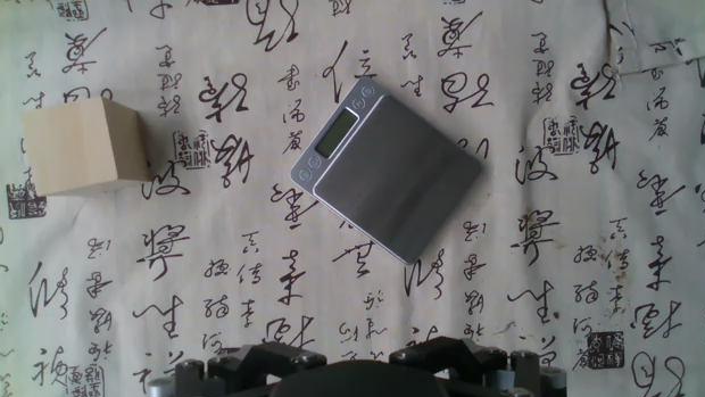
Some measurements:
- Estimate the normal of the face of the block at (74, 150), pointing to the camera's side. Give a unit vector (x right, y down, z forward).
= [-0.02, 0.00, -1.00]
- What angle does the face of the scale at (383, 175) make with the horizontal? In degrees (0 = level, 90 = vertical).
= 1°
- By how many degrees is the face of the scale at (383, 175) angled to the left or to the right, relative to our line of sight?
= 3° right
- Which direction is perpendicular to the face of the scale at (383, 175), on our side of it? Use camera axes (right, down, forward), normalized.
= [0.00, 0.01, -1.00]
